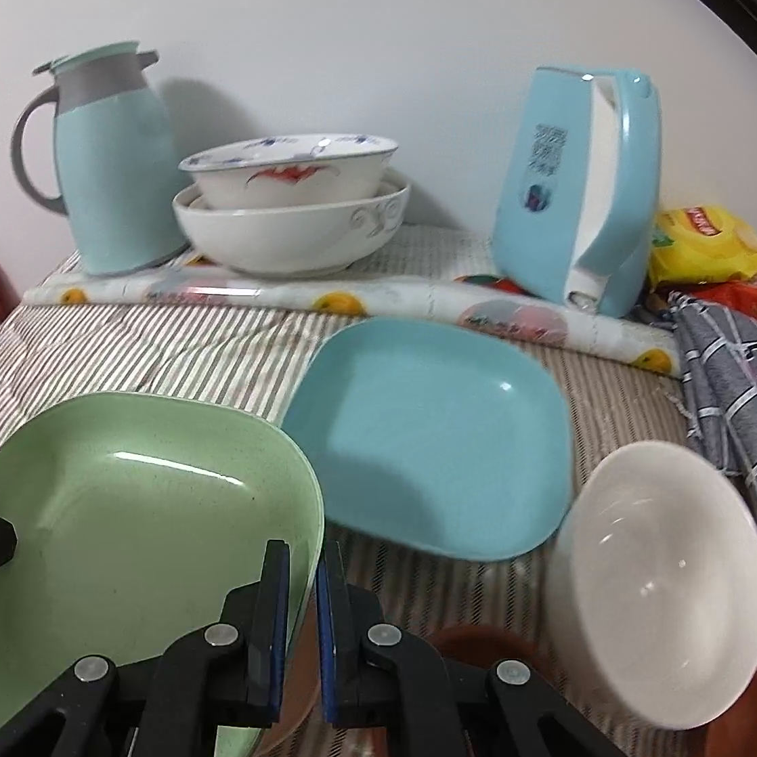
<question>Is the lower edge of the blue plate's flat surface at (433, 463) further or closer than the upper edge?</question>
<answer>Closer</answer>
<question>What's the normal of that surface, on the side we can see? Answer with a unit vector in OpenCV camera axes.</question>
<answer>[0.02, -0.69, -0.73]</answer>
